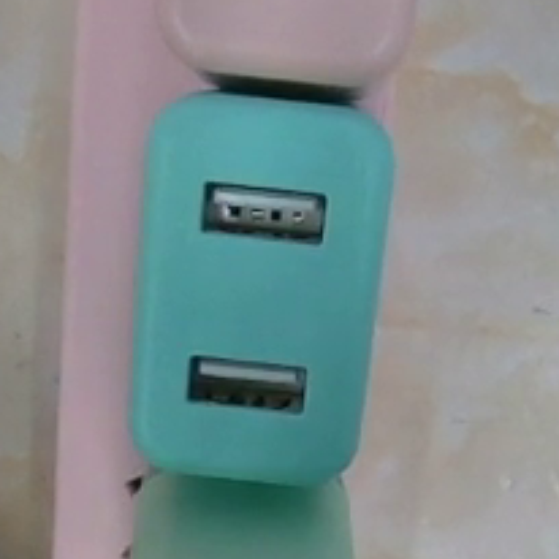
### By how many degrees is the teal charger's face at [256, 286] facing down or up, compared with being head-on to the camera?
down by 8 degrees

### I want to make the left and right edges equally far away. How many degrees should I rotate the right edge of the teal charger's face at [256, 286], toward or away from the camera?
turn it away from the camera by 4 degrees

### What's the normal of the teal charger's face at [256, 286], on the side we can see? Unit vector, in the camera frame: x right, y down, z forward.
(-0.05, 0.13, -0.99)

